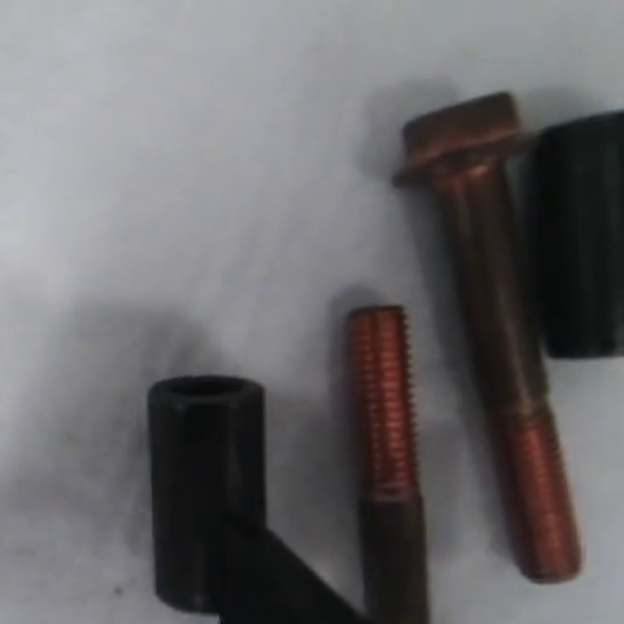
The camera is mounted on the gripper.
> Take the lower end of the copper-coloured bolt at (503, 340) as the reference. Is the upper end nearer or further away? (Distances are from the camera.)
nearer
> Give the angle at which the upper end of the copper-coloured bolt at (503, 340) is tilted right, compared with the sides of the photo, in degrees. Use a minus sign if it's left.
-12
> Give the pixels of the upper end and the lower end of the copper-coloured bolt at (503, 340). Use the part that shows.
(456, 105) and (553, 582)
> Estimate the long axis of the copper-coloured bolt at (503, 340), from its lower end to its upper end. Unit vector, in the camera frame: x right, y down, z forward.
(-0.22, -0.97, -0.10)
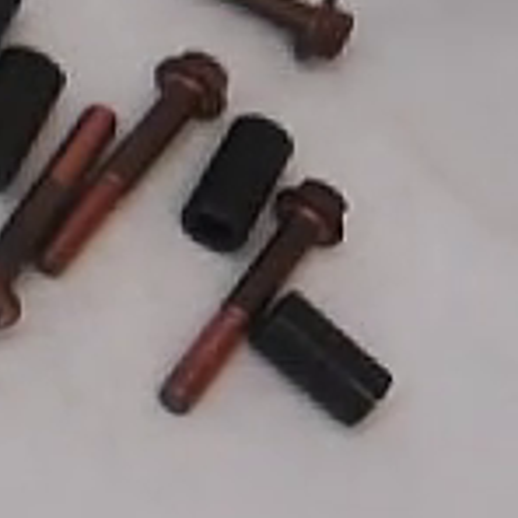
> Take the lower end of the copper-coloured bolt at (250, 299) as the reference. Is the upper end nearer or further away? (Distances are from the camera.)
further away
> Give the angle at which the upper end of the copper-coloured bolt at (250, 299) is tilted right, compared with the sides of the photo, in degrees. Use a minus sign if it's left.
36
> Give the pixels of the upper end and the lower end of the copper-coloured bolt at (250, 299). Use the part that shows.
(333, 187) and (168, 410)
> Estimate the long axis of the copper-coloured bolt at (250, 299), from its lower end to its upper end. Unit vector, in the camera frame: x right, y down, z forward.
(0.52, -0.71, 0.48)
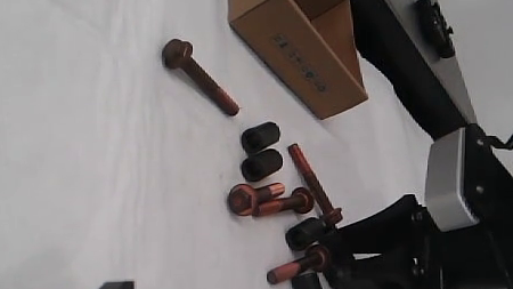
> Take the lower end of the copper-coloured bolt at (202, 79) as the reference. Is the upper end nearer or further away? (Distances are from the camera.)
nearer
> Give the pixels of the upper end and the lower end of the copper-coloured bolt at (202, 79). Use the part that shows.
(167, 43) and (236, 114)
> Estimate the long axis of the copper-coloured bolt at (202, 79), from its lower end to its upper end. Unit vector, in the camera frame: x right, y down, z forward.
(-0.47, -0.46, -0.76)
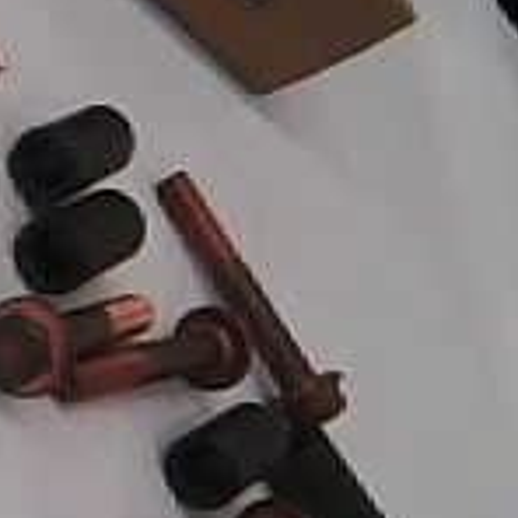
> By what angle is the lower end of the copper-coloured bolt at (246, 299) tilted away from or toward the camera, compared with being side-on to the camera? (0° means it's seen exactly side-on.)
5° away
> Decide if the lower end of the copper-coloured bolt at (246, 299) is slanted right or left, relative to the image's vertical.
right
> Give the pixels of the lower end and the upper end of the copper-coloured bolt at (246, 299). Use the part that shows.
(327, 423) and (167, 179)
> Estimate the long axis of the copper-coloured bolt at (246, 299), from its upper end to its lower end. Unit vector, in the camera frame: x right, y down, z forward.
(0.53, 0.85, 0.08)
